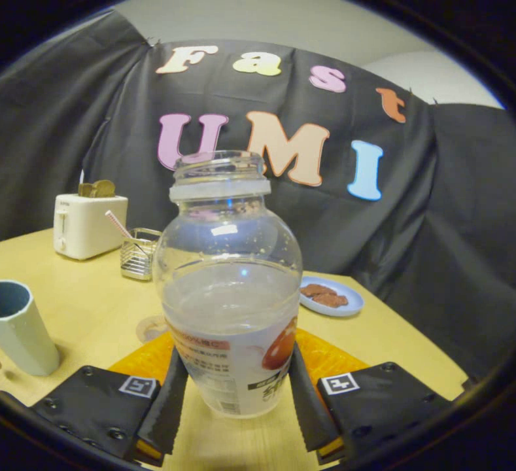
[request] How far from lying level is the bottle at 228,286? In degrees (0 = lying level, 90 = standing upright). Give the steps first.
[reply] Ends: upper 214,151; lower 248,417
Axis, lower to upper (right, down, forward): [-0.09, -1.00, -0.01]
Up: [0.22, -0.96, -0.16]
Result: 70 deg.
